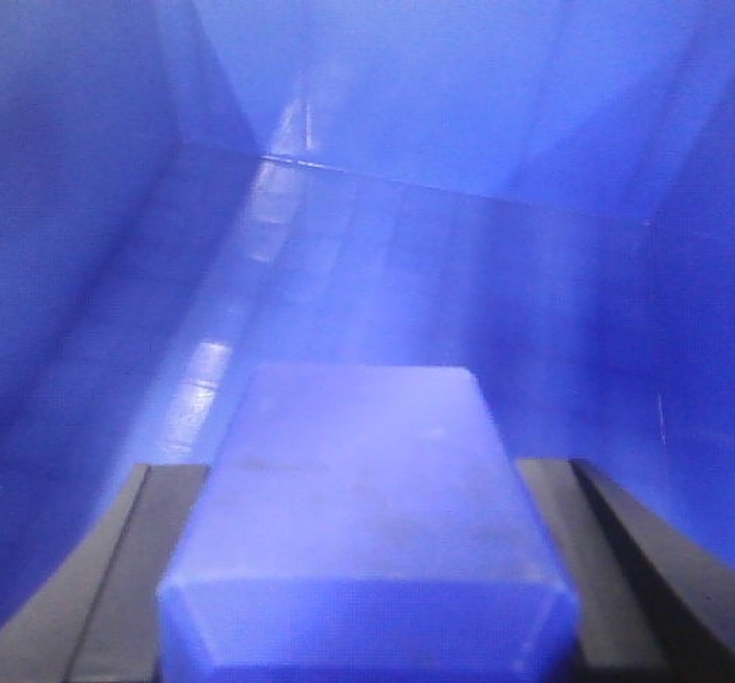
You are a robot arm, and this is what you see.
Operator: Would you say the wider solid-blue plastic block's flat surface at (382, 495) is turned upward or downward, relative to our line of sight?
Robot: up
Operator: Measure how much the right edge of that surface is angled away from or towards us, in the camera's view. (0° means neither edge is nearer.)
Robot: away by 4°
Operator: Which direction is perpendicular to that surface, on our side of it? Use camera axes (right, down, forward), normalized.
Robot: (0.03, -0.92, -0.40)
